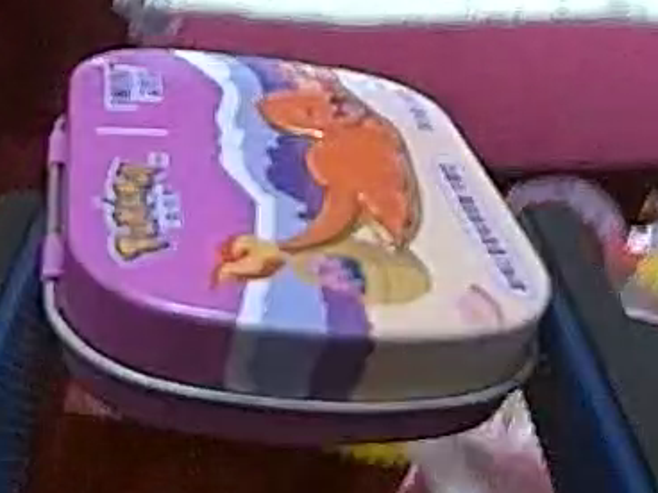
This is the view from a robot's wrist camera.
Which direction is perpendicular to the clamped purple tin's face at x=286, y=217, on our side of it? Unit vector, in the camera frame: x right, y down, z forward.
x=0.17, y=-0.76, z=-0.63
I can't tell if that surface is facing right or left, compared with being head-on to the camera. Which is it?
Right
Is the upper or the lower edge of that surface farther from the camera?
Upper
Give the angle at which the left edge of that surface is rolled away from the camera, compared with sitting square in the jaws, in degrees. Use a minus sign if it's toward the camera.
-7
